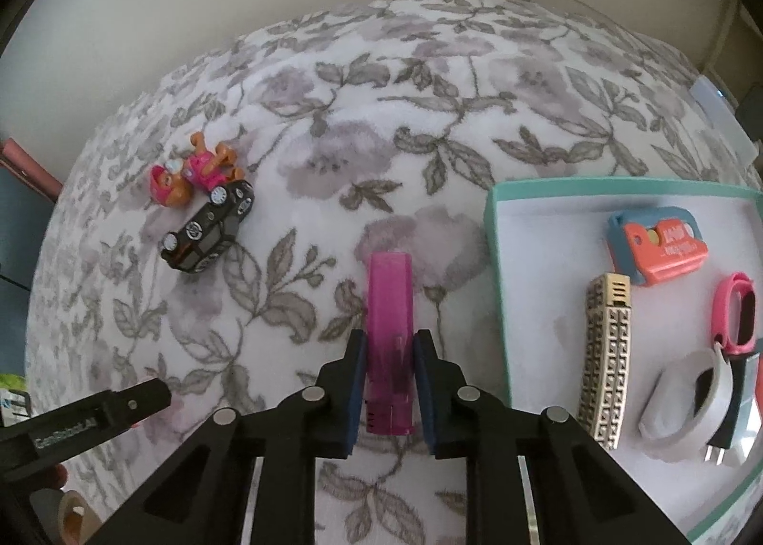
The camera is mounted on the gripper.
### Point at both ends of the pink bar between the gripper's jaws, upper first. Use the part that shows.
(388, 252) and (392, 435)

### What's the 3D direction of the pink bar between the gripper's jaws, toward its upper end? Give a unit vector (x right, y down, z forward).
x=-0.01, y=-0.95, z=0.31

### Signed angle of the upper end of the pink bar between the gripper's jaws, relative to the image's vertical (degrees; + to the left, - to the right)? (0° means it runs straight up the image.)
1

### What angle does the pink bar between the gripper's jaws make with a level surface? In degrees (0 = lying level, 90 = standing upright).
1 degree

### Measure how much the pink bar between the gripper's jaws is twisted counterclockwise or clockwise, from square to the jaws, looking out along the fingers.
1 degree counterclockwise

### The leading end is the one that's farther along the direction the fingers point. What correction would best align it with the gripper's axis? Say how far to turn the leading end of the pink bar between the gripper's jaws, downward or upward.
turn it 55 degrees downward

